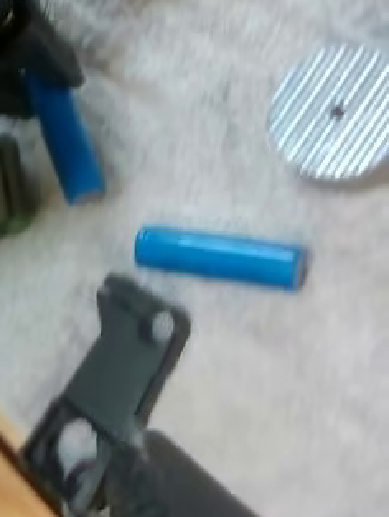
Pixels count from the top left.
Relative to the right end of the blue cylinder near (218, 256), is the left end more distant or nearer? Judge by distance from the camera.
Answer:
more distant
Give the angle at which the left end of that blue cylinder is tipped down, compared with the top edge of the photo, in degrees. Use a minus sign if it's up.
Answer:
-10
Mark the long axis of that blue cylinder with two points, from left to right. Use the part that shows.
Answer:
(135, 241) and (305, 271)
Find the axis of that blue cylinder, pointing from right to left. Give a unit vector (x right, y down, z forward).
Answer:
(-0.93, -0.17, 0.34)
